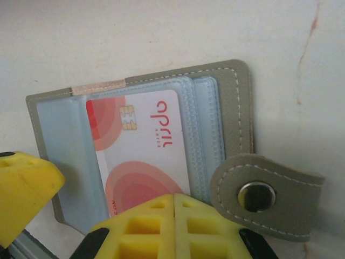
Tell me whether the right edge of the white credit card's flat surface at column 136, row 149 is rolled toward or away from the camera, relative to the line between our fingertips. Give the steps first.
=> Normal (right, down, forward): [-0.51, 0.23, -0.83]
Line between the fingertips: [1.00, 0.01, 0.00]
Result: Toward the camera.
